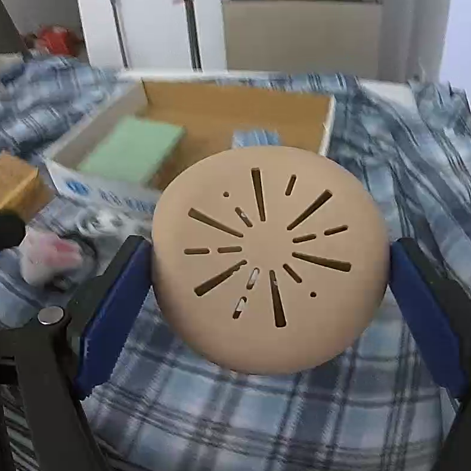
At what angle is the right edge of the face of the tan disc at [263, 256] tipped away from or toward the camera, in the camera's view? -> 3 degrees toward the camera
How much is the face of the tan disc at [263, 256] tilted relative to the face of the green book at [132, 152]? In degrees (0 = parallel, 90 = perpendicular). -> 16 degrees
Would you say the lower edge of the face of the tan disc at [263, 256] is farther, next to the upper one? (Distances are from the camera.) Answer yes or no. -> no
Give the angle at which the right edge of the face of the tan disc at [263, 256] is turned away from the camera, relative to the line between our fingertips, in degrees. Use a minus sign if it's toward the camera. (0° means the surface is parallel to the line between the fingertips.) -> -2
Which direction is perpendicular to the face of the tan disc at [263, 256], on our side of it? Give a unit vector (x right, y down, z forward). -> [-0.11, -0.37, -0.92]
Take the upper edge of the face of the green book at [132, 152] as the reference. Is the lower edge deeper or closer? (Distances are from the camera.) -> closer
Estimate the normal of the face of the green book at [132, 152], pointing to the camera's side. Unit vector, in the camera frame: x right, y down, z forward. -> [-0.03, -0.61, -0.79]
